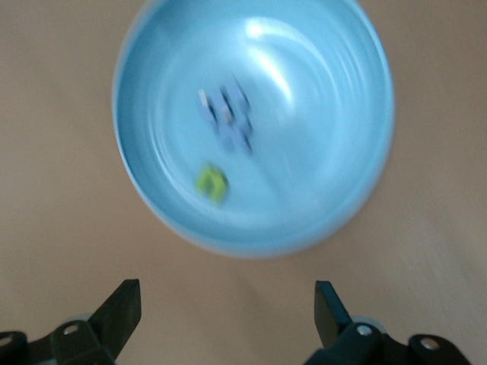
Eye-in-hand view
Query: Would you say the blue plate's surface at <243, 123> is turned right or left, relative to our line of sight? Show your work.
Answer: Normal (right, down, forward): [-0.25, 0.18, -0.95]
Result: Left
